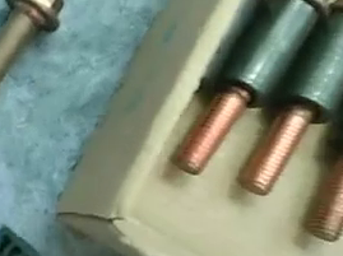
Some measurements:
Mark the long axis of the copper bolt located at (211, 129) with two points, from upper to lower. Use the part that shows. (240, 87) and (182, 170)
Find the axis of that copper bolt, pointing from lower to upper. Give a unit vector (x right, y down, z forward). x=0.52, y=-0.80, z=0.28
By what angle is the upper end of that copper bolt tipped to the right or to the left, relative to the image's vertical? 35° right.
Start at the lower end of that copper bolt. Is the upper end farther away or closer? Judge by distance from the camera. Farther away.
